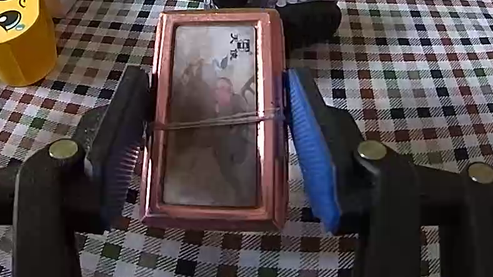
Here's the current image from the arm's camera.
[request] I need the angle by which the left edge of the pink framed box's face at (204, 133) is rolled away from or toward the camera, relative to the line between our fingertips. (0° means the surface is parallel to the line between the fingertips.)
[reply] 7° away
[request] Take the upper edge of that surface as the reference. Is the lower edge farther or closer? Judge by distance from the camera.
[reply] Closer
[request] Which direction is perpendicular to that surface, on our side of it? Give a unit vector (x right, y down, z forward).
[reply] x=-0.04, y=-0.19, z=-0.98
